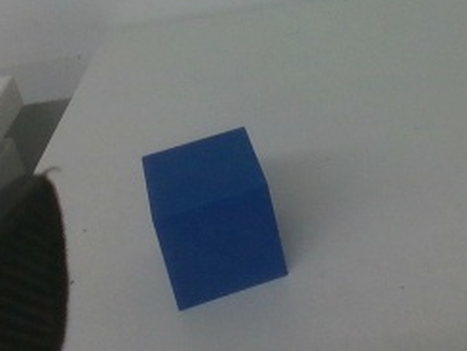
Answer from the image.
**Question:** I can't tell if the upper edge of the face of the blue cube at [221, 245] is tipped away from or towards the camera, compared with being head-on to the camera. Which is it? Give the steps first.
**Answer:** Normal (right, down, forward): (0.19, 0.60, -0.77)
Result: towards the camera

